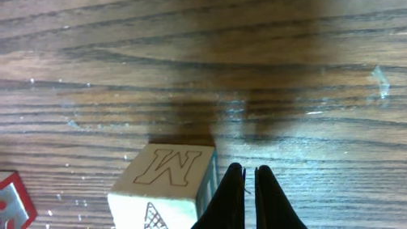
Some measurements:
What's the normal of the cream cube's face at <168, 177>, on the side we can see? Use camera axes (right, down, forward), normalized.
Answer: (-0.12, -0.82, -0.55)
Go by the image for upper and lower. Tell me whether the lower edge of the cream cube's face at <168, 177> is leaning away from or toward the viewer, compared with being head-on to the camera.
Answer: Toward
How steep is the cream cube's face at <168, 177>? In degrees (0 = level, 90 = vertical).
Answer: 83°
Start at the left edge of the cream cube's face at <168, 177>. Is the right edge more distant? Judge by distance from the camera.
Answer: Nope
